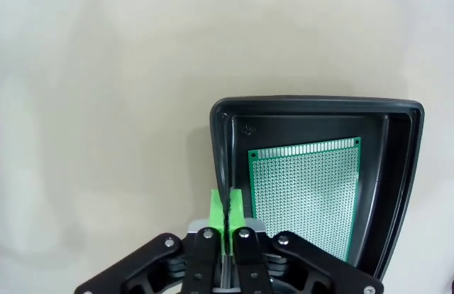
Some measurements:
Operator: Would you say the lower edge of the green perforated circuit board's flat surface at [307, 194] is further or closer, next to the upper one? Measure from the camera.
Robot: further
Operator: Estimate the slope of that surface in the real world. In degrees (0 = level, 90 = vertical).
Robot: 1°
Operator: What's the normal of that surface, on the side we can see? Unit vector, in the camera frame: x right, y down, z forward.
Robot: x=0.05, y=0.30, z=-0.95
